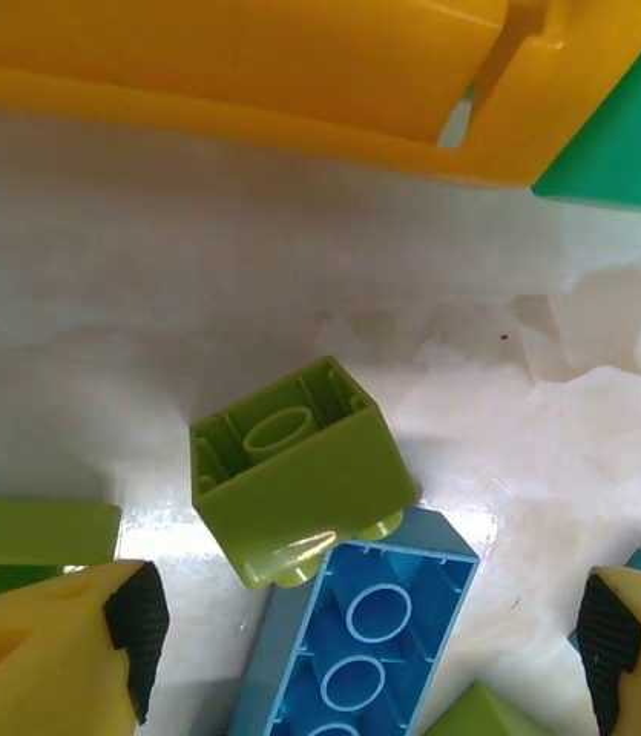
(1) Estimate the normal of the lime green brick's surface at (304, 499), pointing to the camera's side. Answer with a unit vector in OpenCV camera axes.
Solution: x=0.18, y=0.25, z=-0.95
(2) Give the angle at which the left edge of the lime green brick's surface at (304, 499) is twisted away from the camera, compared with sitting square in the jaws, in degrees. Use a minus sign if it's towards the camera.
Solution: -15
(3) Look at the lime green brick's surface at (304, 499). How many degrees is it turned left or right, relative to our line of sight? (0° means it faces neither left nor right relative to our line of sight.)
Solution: Right by 10°
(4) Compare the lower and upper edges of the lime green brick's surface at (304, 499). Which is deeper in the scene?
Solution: The lower edge
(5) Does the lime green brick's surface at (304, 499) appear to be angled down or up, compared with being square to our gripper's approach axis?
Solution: Up
